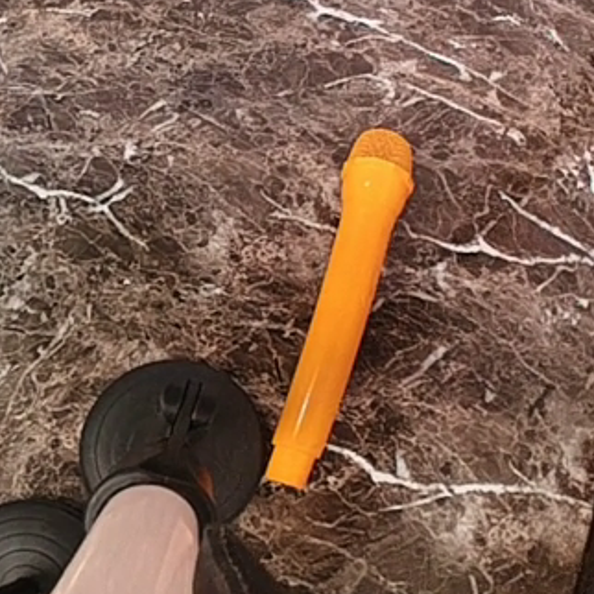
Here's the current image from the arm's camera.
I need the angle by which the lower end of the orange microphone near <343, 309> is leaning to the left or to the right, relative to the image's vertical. left by 17°
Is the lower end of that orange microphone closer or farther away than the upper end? closer
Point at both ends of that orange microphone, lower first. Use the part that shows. <283, 484> and <388, 130>
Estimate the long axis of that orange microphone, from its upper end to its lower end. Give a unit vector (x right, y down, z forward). [-0.30, 0.92, -0.25]
